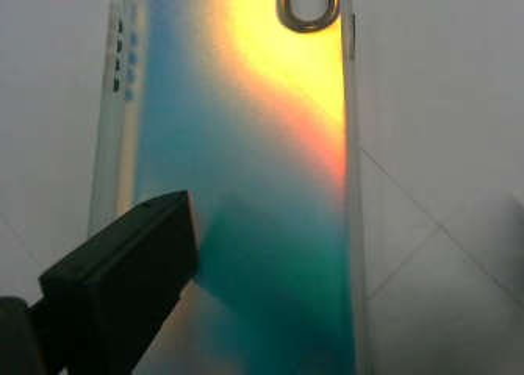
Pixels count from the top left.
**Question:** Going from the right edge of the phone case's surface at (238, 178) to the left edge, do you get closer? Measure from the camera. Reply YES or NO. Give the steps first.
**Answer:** Normal (right, down, forward): (-0.23, -0.17, -0.96)
Result: NO

